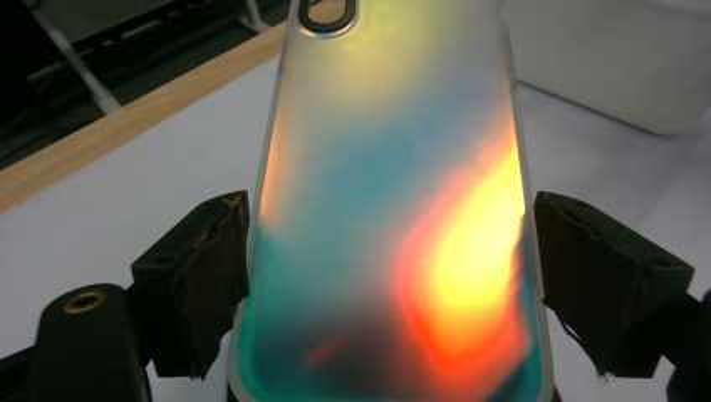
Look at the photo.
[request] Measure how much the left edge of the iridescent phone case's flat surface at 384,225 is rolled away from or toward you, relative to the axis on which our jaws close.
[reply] away by 5°
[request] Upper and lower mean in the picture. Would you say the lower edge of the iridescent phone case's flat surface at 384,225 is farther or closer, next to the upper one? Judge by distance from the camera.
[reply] closer
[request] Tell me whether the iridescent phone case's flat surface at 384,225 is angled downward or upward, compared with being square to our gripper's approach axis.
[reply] up
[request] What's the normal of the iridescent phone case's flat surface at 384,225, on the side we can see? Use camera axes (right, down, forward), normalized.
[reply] x=-0.09, y=-0.37, z=-0.93
